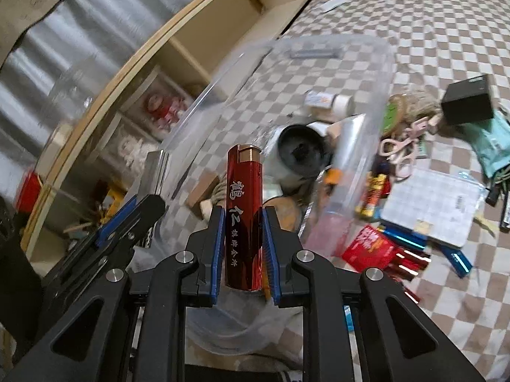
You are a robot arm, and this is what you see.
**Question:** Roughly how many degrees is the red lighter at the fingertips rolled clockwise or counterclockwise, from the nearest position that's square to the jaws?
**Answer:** 2° clockwise

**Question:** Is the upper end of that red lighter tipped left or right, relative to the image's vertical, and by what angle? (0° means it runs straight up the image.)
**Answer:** 2° right

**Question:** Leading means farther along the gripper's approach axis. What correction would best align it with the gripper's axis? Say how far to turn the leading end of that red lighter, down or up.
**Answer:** turn it 58° down

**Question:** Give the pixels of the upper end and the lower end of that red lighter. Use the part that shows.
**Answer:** <246, 144> and <241, 291>

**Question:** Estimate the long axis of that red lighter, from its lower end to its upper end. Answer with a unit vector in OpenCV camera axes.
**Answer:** x=0.02, y=-0.99, z=0.14

